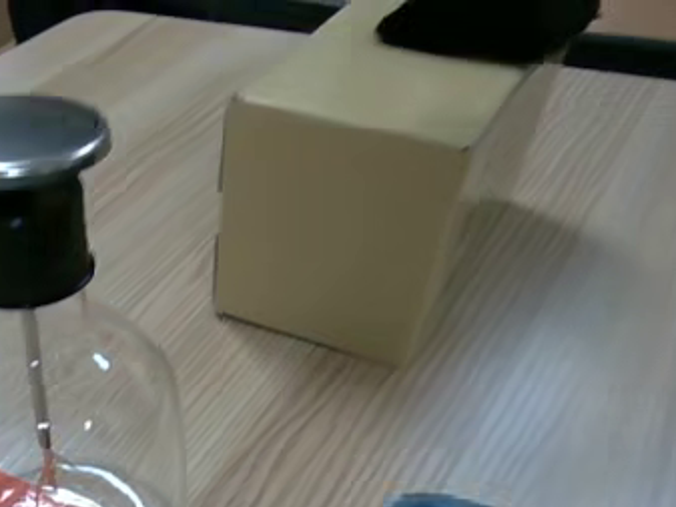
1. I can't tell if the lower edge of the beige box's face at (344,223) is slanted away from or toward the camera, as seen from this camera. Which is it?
away
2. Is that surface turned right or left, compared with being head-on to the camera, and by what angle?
left by 21°
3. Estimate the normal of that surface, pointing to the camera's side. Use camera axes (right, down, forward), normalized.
(-0.33, 0.43, -0.84)
